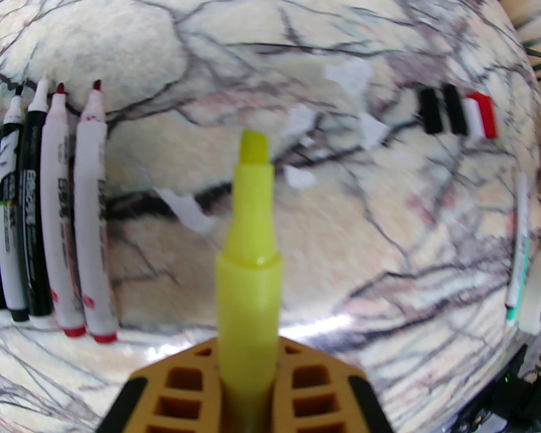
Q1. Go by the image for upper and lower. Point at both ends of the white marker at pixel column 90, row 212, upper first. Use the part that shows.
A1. column 98, row 80 and column 107, row 342

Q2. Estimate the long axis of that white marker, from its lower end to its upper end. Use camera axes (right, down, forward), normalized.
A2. x=-0.05, y=-1.00, z=-0.02

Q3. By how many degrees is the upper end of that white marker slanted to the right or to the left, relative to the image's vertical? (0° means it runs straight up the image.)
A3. 2° to the left

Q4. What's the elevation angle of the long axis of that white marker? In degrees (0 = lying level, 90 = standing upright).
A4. 1°

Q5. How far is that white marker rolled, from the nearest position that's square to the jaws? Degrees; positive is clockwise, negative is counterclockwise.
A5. -3

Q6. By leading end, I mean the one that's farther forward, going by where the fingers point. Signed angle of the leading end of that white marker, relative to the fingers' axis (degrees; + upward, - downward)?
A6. 62

